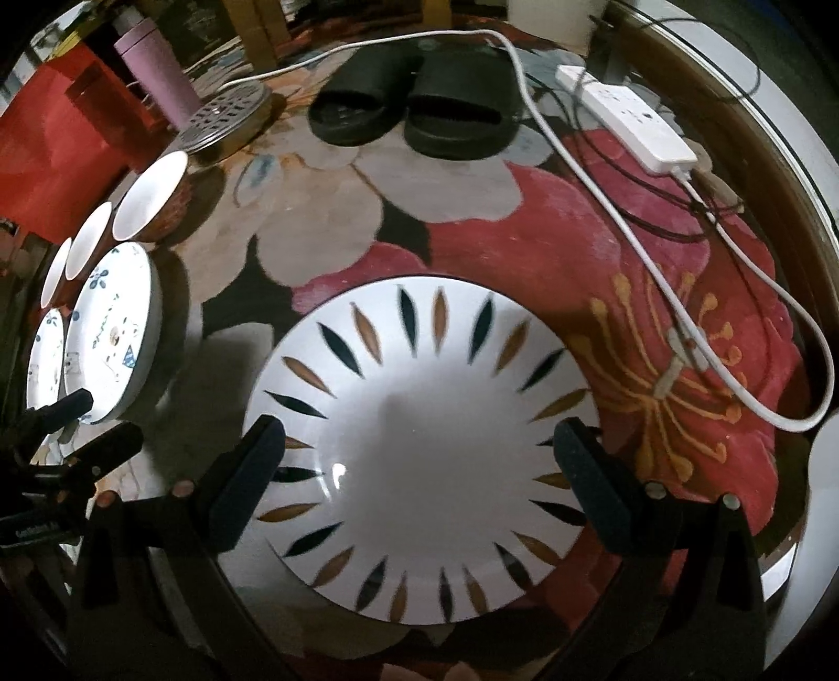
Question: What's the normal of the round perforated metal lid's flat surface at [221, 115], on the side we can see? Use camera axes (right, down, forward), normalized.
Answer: x=-0.08, y=-0.29, z=-0.95

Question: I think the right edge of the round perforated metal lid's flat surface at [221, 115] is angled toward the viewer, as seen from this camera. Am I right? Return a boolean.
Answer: true

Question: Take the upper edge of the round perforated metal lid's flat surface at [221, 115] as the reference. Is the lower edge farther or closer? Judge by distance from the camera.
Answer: closer

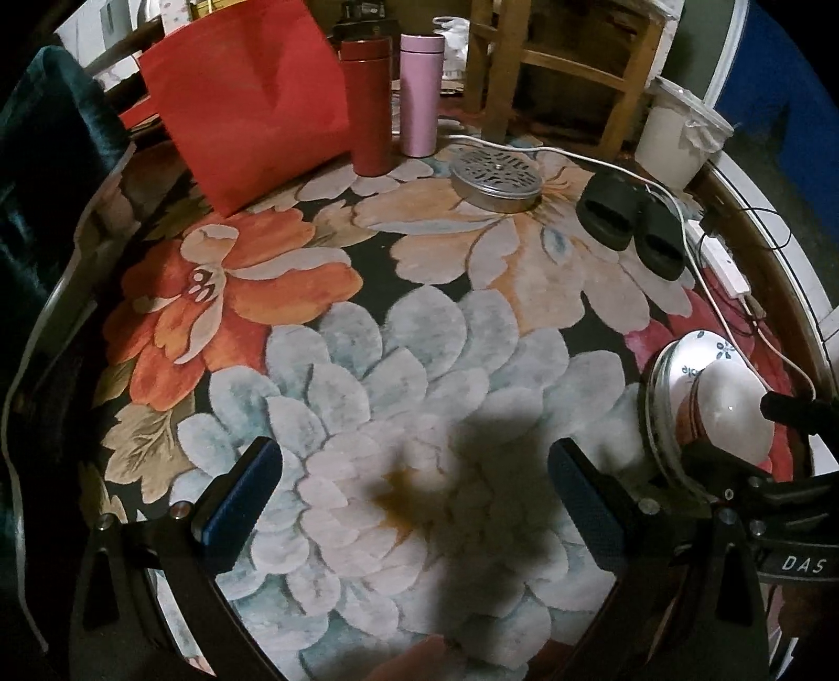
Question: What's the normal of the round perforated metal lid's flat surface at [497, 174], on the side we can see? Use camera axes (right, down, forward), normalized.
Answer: x=0.03, y=-0.49, z=-0.87

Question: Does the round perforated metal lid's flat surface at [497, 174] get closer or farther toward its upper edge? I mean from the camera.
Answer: farther

